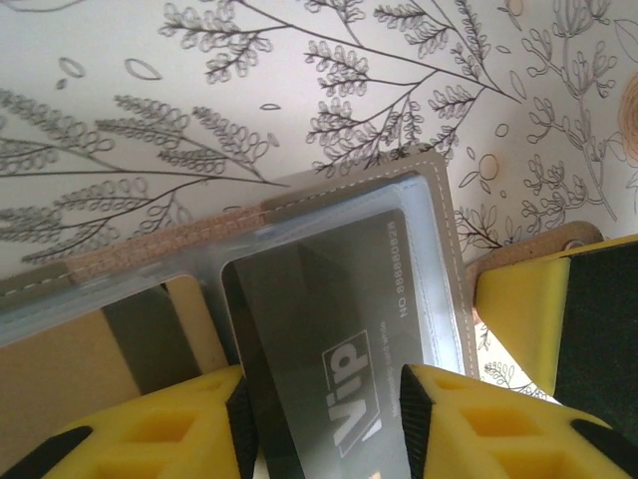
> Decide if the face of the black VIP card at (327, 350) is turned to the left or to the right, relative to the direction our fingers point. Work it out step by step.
Normal (right, down, forward): x=0.53, y=0.07, z=-0.84
Fingers: x=0.01, y=-0.43, z=0.90
Result: Right.
